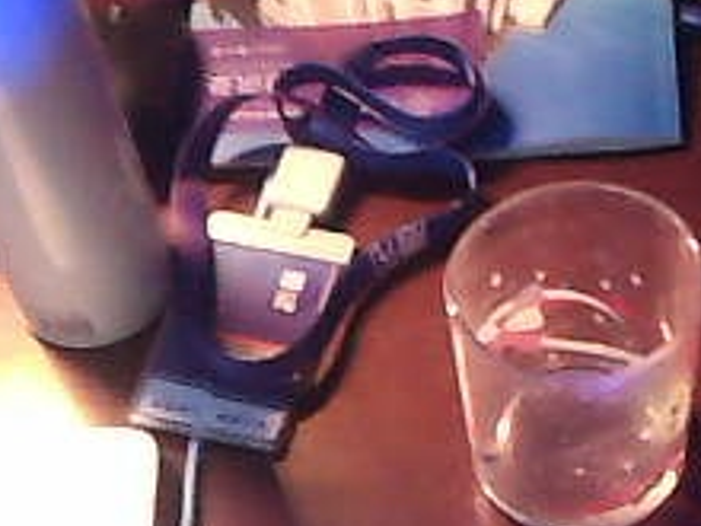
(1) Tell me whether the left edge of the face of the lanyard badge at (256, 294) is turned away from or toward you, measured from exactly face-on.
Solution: away from me
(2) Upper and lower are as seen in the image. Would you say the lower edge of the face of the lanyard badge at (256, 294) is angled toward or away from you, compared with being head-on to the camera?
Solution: toward me
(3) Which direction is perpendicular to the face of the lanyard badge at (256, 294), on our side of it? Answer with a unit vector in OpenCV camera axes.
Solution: x=-0.13, y=-0.66, z=-0.74
